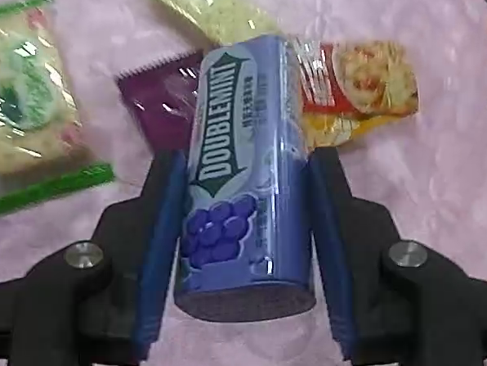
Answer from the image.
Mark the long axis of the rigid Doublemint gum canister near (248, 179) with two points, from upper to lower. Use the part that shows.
(250, 34) and (245, 322)

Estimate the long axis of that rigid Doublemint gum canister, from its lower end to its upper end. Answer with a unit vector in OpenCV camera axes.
[0.02, -0.85, 0.53]

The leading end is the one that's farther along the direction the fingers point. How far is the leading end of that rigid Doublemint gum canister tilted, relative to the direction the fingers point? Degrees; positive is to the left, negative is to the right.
-2

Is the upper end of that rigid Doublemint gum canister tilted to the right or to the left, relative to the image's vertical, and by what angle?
1° right.

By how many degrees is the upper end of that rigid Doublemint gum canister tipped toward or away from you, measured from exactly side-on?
36° away.

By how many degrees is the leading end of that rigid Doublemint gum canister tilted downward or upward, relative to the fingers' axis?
25° up.

